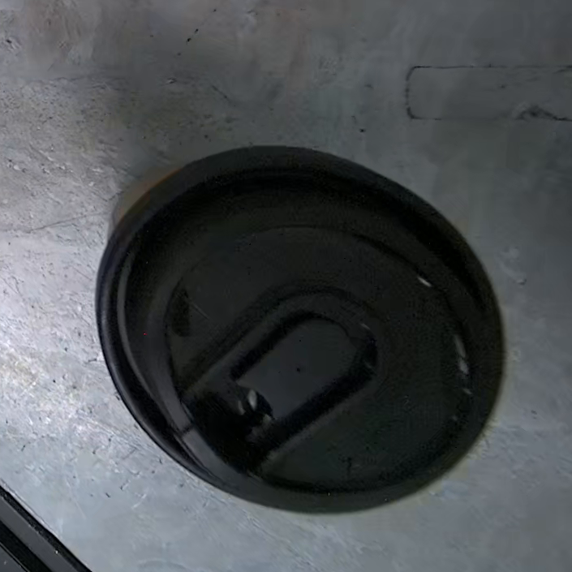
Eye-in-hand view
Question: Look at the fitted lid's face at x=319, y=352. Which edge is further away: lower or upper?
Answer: lower

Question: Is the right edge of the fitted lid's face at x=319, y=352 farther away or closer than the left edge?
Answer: farther away

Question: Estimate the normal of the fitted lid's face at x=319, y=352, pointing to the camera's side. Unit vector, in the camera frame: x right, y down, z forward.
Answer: x=0.32, y=0.29, z=-0.90

